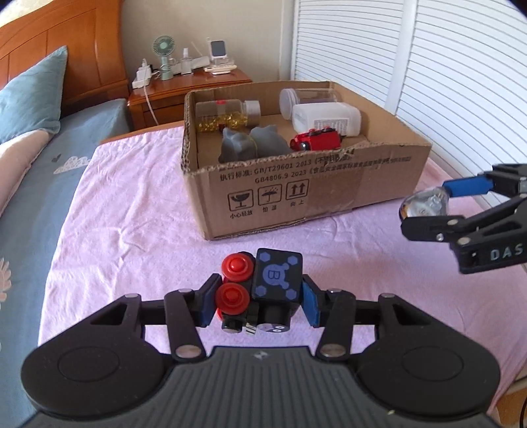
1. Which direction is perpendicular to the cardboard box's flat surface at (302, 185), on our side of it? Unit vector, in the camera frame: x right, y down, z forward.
[0.27, 0.68, -0.68]
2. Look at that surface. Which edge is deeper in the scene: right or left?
The right edge
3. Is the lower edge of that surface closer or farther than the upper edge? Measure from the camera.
Farther
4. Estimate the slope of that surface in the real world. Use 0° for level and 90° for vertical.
88°
